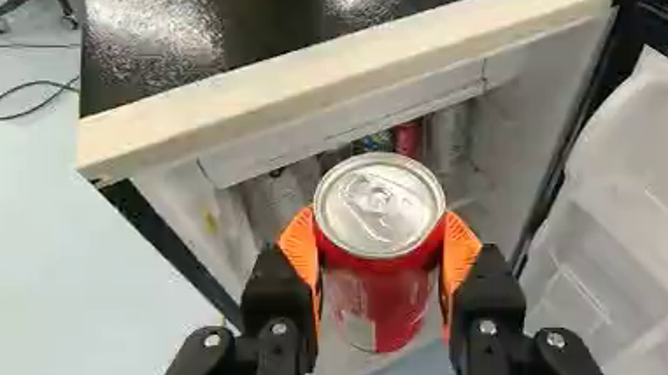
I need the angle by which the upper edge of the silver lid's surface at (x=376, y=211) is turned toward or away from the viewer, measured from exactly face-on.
away from the viewer by 29°

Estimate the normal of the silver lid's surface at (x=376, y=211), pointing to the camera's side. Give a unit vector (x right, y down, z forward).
(-0.08, -0.53, -0.84)

